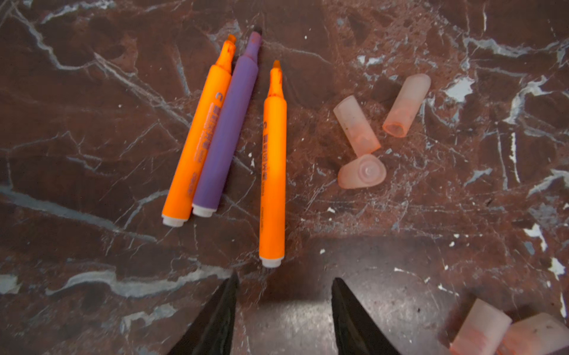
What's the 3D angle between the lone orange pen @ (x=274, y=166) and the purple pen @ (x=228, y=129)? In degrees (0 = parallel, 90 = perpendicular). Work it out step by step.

Ends: upper (x=277, y=60); lower (x=270, y=267)
Axis, lower to upper (right, down, forward): (0.03, -1.00, 0.09)
Other ends: upper (x=259, y=32); lower (x=201, y=216)
Other axis, lower to upper: (0.29, -0.95, 0.09)
Result: 15 degrees

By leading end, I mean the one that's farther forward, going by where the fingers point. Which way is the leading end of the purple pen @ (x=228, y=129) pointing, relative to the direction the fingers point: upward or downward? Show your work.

Ends: upper (x=259, y=32); lower (x=201, y=216)
Axis, lower to upper (right, down, forward): (0.29, -0.95, 0.09)
Fingers: (-0.02, -0.45, 0.89)
Result: Up

